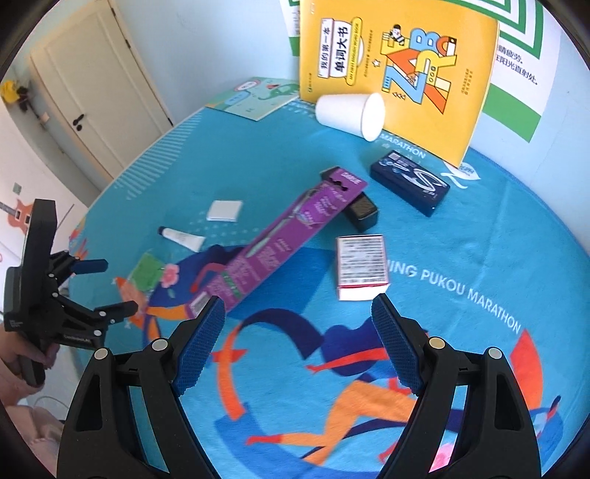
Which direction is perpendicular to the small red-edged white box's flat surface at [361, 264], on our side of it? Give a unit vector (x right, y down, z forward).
(-0.19, -0.48, -0.85)
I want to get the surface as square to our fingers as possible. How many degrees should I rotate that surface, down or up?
turn it 44° down
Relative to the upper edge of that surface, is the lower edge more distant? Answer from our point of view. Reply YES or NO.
NO
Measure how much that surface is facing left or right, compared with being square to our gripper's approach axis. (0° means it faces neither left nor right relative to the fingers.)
14° left
